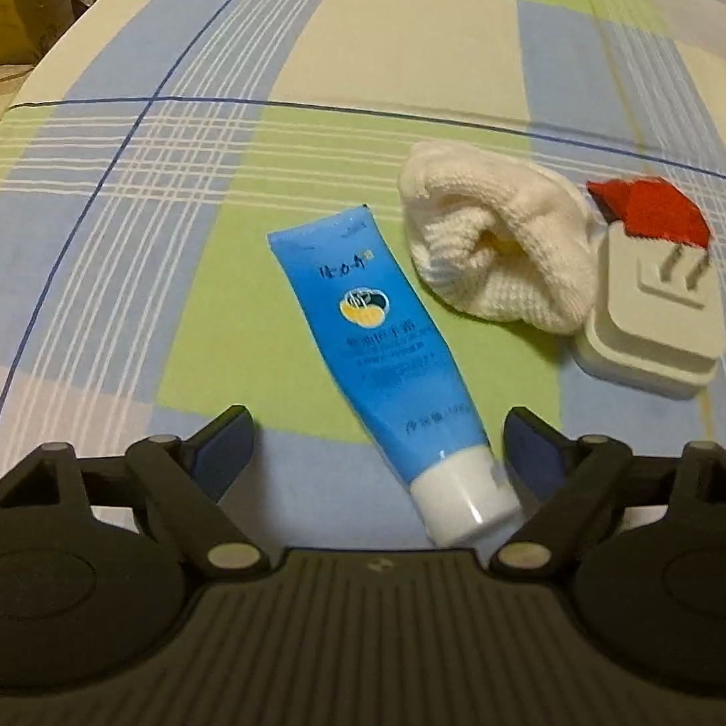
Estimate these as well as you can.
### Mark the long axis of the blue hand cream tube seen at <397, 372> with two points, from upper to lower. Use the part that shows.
<316, 209> and <480, 533>

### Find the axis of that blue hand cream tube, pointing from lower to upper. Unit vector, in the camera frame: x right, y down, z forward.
(-0.37, -0.80, 0.47)

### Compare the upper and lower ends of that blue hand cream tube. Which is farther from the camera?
the upper end

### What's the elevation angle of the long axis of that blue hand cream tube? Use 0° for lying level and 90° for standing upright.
8°

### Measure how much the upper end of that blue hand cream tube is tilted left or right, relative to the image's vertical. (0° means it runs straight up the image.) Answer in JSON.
{"direction": "left", "degrees": 27}

